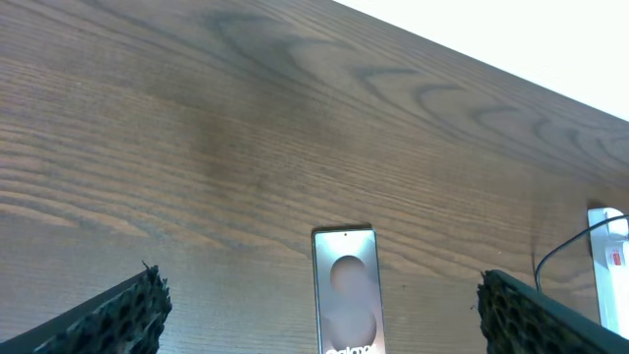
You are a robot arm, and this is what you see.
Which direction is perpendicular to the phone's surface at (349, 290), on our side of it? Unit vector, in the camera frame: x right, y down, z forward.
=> x=0.28, y=-0.19, z=-0.94
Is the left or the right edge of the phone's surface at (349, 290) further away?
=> Right
